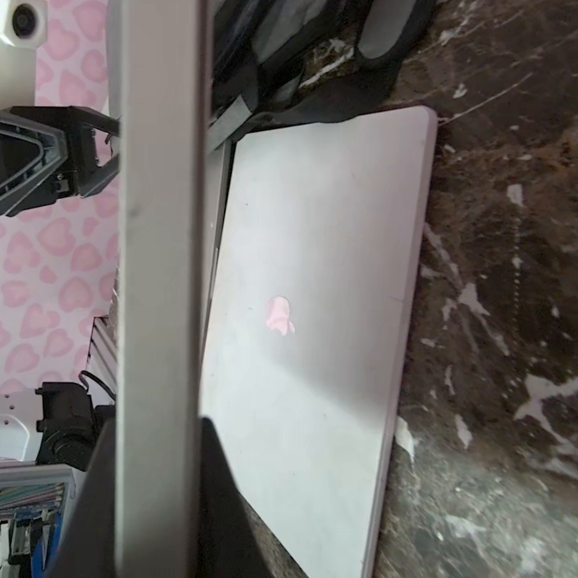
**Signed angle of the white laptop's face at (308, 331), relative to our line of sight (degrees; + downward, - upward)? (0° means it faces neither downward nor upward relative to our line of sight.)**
-1

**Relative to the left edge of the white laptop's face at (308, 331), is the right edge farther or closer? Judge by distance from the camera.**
closer

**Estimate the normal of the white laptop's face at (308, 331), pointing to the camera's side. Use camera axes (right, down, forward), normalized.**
x=-0.75, y=-0.06, z=-0.66

